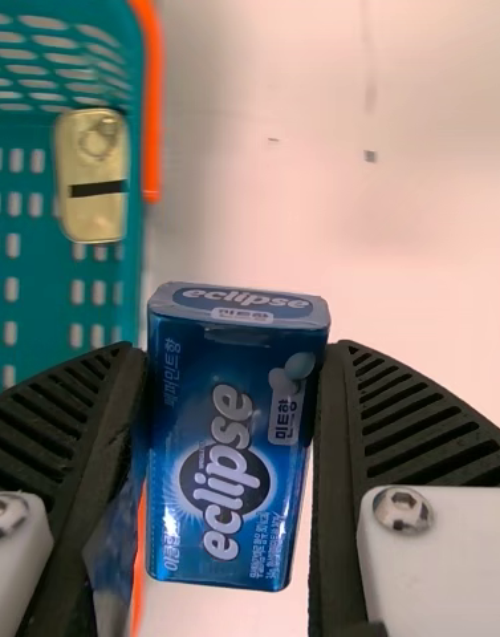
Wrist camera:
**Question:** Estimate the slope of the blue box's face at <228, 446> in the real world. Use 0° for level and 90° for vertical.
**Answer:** 15 degrees

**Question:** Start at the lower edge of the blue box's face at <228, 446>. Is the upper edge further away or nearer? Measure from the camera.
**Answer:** nearer

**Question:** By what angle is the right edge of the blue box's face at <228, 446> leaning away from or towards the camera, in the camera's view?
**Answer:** towards the camera by 8 degrees

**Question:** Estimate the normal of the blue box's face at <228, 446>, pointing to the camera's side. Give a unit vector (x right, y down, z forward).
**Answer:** x=-0.08, y=0.29, z=-0.95

